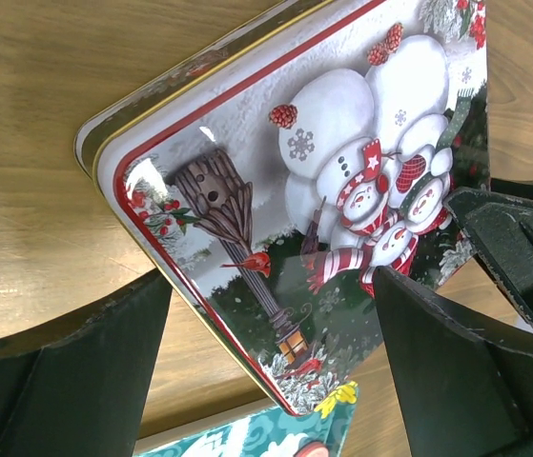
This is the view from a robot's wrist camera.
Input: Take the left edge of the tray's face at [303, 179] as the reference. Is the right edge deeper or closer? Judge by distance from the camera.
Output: deeper
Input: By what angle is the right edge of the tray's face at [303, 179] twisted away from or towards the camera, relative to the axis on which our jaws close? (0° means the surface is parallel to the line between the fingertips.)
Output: 31° away
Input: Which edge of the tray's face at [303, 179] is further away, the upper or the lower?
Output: lower
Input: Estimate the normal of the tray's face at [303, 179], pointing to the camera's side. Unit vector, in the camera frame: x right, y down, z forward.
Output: (0.49, 0.34, -0.80)
